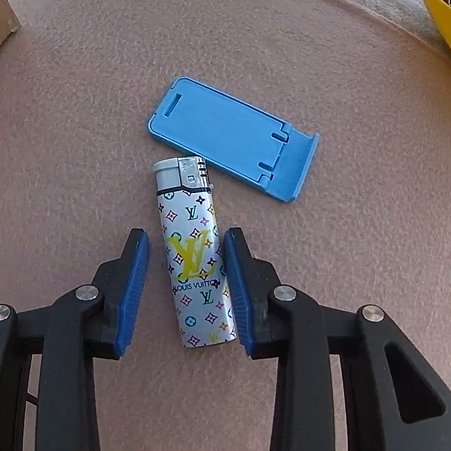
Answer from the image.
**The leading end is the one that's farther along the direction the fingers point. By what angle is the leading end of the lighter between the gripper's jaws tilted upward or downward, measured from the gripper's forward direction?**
upward by 59 degrees

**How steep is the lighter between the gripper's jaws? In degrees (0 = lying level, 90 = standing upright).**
3 degrees

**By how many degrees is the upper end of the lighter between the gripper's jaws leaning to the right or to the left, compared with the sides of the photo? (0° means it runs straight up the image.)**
to the left by 9 degrees

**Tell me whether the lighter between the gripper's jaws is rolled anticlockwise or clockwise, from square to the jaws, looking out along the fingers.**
anticlockwise

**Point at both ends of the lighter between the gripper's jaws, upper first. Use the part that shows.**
column 179, row 157 and column 208, row 345

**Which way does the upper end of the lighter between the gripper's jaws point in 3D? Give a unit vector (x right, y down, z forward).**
x=-0.17, y=-0.98, z=0.04

